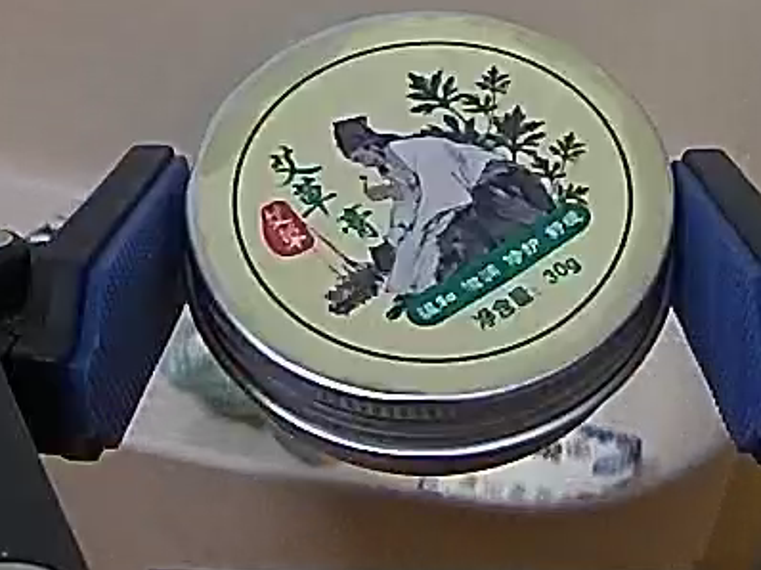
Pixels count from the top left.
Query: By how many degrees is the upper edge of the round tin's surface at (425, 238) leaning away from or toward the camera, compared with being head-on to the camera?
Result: 30 degrees away from the camera
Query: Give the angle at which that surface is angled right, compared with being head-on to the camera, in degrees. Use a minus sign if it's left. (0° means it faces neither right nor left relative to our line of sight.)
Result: -2
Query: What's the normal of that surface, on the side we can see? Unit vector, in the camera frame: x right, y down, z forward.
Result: x=-0.06, y=-0.47, z=-0.88
